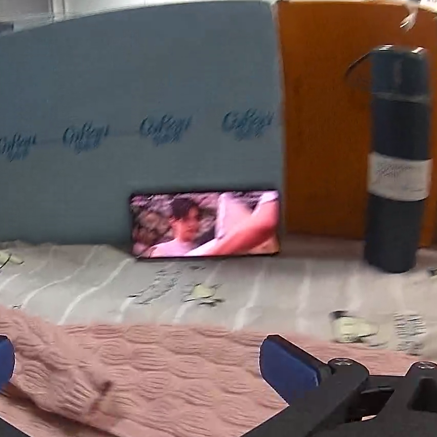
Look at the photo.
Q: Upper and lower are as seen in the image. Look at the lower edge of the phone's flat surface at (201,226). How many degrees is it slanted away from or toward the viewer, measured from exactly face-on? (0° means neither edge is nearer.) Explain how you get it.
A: Normal (right, down, forward): [0.03, -0.01, -1.00]
Result: 0 degrees.
